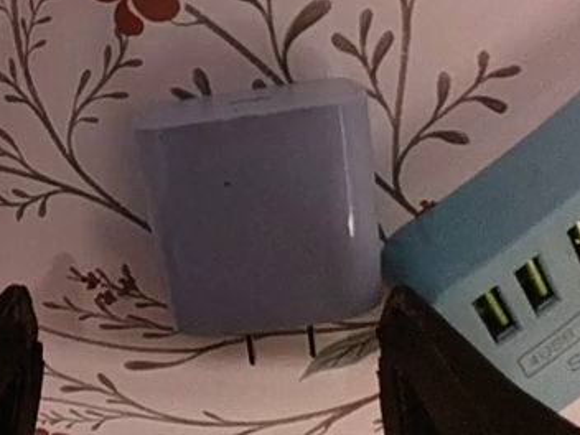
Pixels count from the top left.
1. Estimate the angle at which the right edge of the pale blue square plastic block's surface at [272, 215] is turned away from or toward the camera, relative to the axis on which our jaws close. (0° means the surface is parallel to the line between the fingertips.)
toward by 4°
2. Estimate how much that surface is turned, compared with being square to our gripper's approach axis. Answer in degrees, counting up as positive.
23
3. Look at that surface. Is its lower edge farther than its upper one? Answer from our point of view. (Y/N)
Y
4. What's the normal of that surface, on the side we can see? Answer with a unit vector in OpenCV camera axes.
[0.06, 0.35, -0.93]
